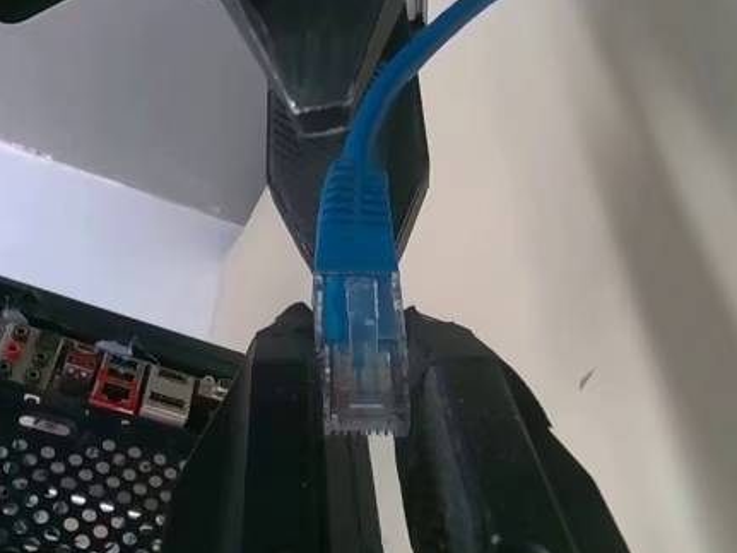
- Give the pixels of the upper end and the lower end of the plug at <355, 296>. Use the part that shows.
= <347, 158> and <362, 436>
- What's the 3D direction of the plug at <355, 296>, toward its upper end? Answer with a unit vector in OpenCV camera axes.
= (-0.06, -0.90, 0.43)
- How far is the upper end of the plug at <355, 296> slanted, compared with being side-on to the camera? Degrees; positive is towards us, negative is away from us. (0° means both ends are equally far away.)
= -25
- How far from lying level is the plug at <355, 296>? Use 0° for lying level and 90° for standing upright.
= 10°
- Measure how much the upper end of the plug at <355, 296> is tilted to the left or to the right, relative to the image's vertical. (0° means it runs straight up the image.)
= 3° to the left
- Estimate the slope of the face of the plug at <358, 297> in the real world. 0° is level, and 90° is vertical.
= 71°
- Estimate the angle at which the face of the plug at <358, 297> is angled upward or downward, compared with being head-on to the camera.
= 24° upward
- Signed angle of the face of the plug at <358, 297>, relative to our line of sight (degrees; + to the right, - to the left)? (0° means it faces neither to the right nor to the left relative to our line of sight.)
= 8
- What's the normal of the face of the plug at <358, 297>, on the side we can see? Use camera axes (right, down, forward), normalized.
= (0.14, -0.42, -0.90)
